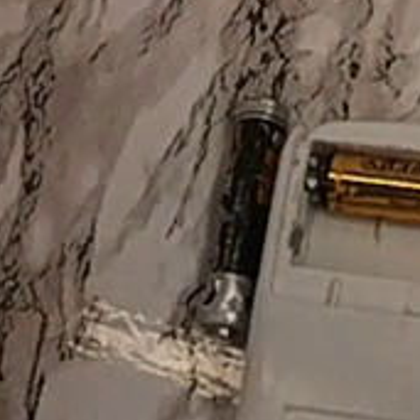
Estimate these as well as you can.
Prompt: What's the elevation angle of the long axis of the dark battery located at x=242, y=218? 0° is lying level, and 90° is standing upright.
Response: 2°

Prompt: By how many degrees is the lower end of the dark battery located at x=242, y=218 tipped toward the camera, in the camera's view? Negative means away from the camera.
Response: 17

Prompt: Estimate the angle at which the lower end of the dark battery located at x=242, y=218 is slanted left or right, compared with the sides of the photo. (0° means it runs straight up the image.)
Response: 11° left

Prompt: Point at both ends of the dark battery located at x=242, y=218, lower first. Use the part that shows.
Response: x=221, y=338 and x=266, y=98

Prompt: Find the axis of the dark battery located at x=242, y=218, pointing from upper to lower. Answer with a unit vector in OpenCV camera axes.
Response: [-0.18, 0.94, -0.29]

